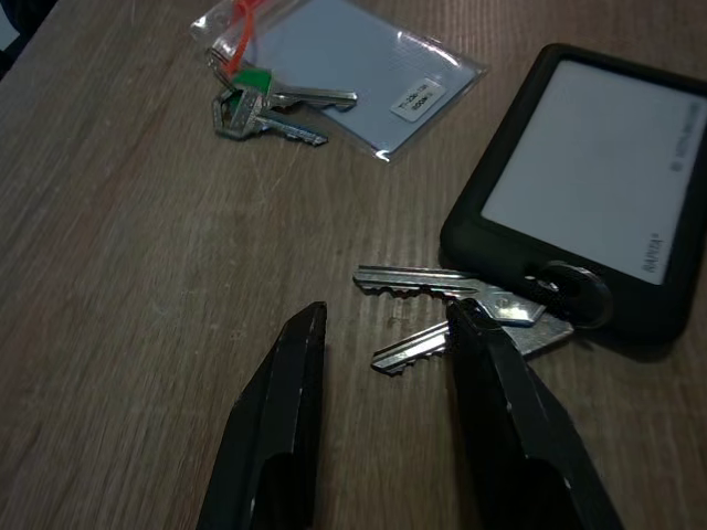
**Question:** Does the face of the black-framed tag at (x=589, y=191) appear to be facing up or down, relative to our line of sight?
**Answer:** up

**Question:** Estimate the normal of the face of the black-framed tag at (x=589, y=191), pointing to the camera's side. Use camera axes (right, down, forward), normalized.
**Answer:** x=-0.10, y=-0.49, z=-0.87

